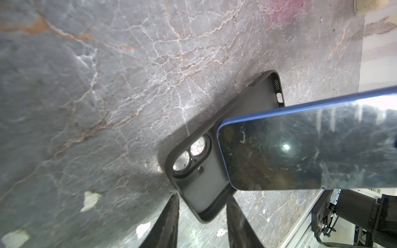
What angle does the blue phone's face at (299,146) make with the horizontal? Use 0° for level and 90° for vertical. 49 degrees
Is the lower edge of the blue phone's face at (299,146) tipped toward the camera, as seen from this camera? Nope
